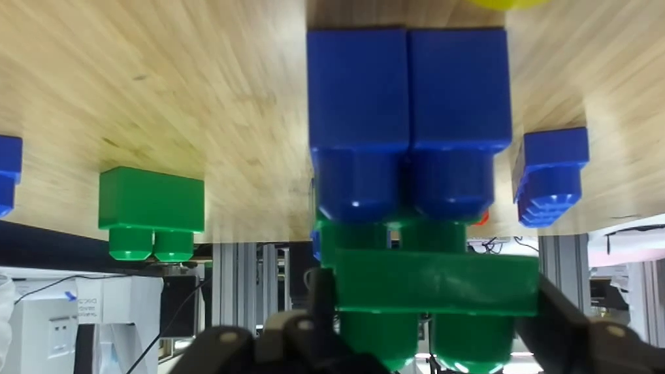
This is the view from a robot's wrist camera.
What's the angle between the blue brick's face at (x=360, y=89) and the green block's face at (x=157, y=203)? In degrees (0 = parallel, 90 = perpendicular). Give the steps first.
Normal (right, down, forward): [-0.03, -0.11, -0.99]
Other normal: [0.73, -0.11, -0.67]
Result: 48°
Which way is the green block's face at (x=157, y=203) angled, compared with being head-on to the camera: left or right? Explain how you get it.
Normal (right, down, forward): [0.73, -0.11, -0.67]
Result: right
